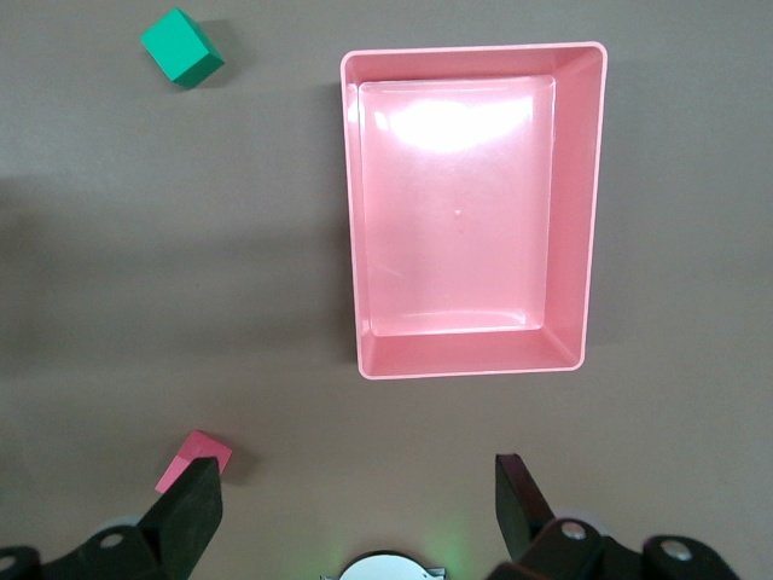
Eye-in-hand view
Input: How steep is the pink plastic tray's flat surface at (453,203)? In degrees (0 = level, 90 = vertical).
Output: 0°.
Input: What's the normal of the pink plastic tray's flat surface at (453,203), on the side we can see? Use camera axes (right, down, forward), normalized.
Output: (0.00, 0.28, -0.96)
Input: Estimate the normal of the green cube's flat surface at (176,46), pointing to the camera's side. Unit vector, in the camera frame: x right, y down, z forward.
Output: (0.03, 0.32, -0.95)
